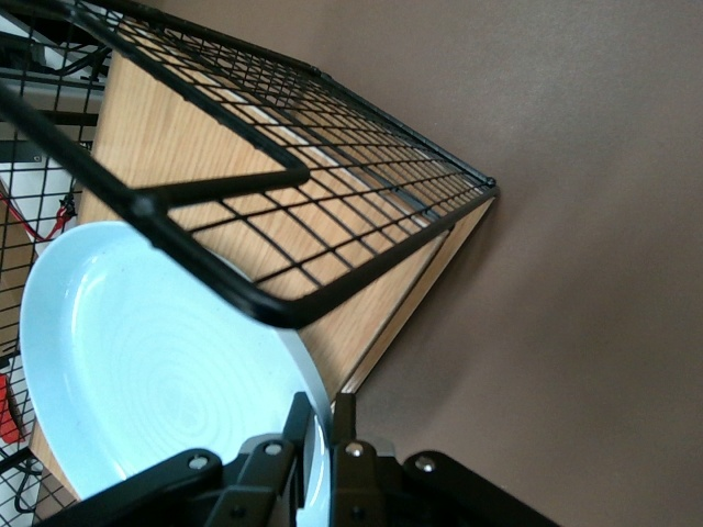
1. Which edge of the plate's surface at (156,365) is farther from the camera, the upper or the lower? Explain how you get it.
Normal (right, down, forward): x=-0.37, y=0.24, z=-0.90
Result: lower
